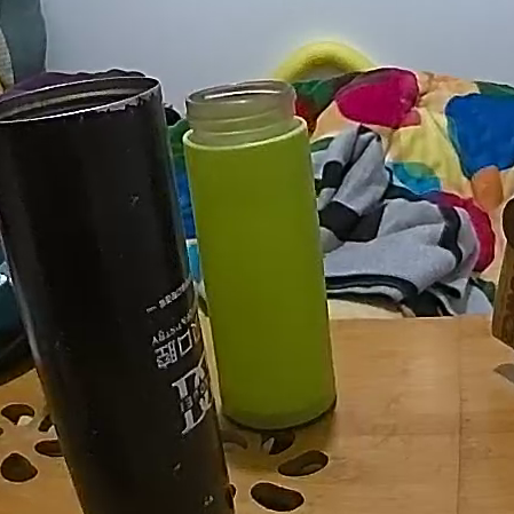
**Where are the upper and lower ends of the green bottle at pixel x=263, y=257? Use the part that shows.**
x=242, y=82 and x=282, y=430

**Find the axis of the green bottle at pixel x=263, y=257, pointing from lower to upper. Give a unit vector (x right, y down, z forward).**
(-0.11, -0.92, -0.39)

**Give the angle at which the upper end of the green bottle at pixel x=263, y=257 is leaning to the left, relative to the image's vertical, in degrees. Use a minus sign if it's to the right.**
6

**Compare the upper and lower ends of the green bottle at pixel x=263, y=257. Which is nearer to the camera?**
The upper end

